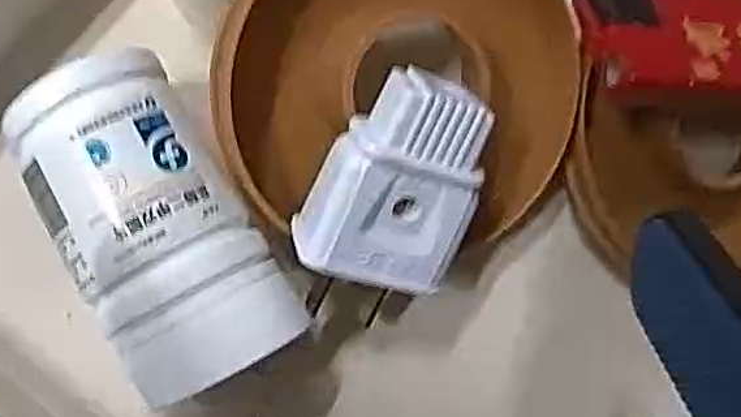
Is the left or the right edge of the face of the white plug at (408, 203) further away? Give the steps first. Normal (right, down, forward): [0.23, 0.37, -0.90]
Result: right
